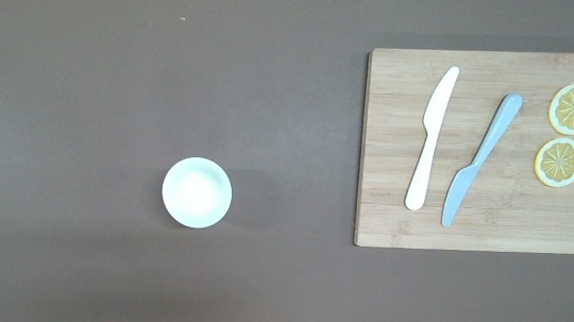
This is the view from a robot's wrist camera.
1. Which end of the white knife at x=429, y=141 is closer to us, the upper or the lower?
lower
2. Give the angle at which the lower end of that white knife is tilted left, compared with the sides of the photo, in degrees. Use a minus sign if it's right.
14
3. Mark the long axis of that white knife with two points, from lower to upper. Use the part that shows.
x=413, y=210 and x=448, y=65
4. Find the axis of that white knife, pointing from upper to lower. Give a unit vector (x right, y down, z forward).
(-0.18, 0.98, -0.07)
